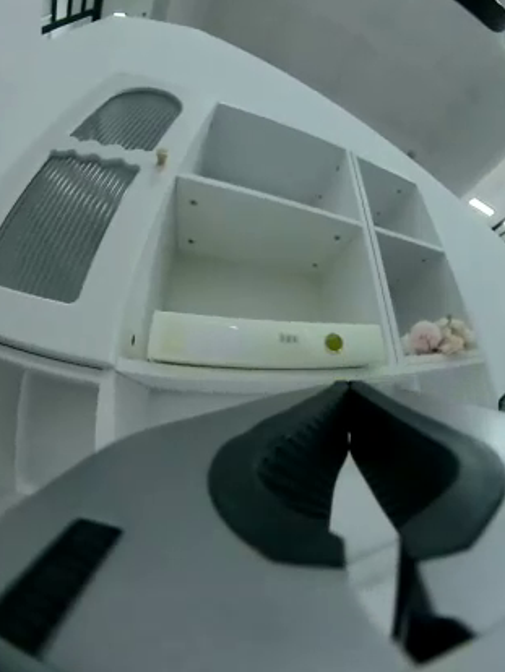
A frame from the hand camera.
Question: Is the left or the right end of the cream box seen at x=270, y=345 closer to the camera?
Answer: Left.

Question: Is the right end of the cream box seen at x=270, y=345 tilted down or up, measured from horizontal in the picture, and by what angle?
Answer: 3 degrees down.

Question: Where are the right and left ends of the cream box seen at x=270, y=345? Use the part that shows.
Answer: x=385, y=347 and x=148, y=333

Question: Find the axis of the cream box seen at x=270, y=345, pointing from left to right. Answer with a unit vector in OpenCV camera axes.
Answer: x=0.99, y=0.08, z=0.11

